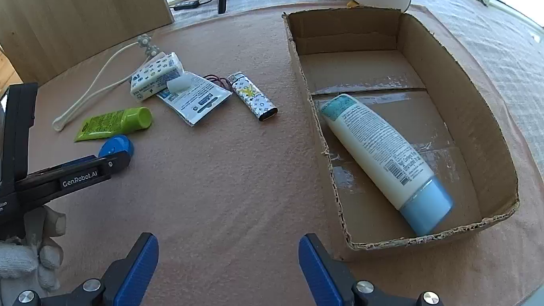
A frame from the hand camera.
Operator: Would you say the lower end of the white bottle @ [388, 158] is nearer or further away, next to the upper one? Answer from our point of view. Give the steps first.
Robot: Ends: lower [439, 225]; upper [329, 98]
Axis, upper to lower (right, down, forward): [0.47, 0.68, -0.56]
Result: nearer
